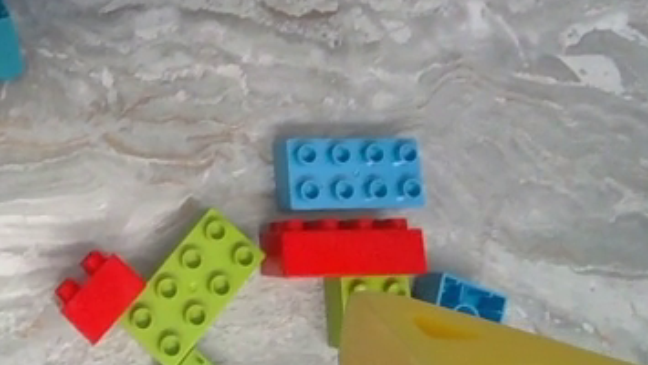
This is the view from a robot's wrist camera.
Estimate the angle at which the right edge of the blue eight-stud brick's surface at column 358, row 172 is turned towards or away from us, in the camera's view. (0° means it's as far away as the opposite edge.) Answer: Away by 25°.
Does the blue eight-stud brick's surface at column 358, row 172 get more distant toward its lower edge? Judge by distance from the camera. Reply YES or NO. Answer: NO
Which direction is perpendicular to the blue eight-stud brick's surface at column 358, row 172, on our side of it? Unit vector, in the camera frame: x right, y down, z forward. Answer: (0.37, -0.13, -0.92)
